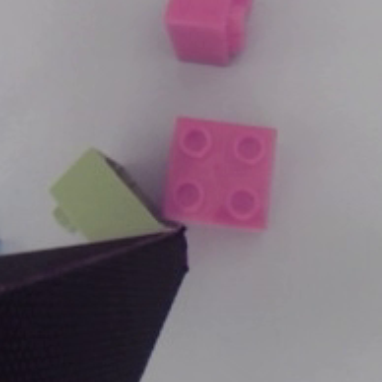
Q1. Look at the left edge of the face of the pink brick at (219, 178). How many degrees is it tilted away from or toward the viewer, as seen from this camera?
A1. 4 deg away.

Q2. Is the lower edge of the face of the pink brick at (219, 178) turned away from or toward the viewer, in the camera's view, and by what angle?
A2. 8 deg toward.

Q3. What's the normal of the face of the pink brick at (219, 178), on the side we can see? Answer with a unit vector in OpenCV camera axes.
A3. [-0.13, -0.11, -0.99]

